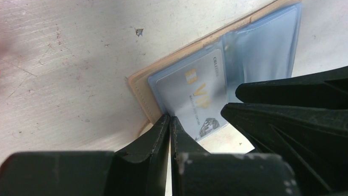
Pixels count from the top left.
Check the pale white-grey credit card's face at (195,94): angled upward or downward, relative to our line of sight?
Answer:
Down
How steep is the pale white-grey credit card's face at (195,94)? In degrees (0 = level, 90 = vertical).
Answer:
4°
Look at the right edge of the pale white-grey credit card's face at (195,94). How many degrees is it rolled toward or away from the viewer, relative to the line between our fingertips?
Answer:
Away by 25°
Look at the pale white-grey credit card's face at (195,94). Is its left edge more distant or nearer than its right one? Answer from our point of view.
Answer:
Nearer
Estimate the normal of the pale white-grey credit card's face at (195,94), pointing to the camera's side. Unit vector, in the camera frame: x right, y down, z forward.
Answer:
[0.41, 0.49, -0.77]
